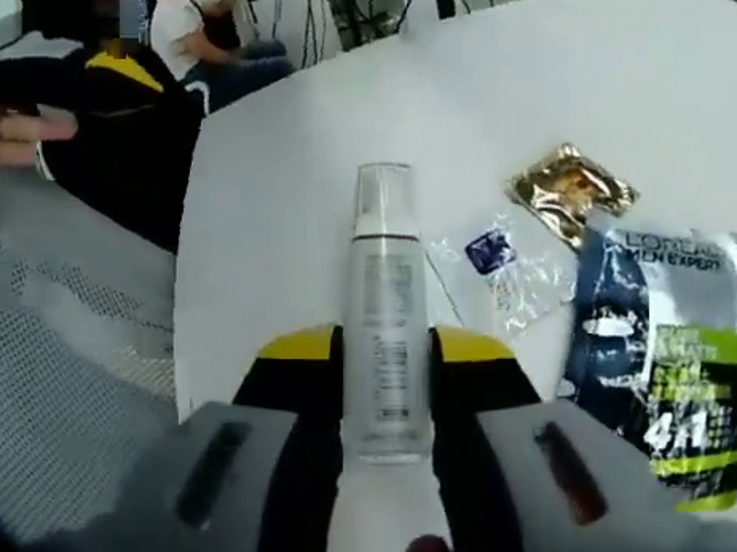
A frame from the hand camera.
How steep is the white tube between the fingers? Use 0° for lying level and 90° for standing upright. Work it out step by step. Ends: lower (387, 461); upper (386, 164)
Axis, upper to lower (right, down, forward): [-0.03, 0.90, -0.42]
Up: [-0.28, -0.48, -0.83]
Result: 5°
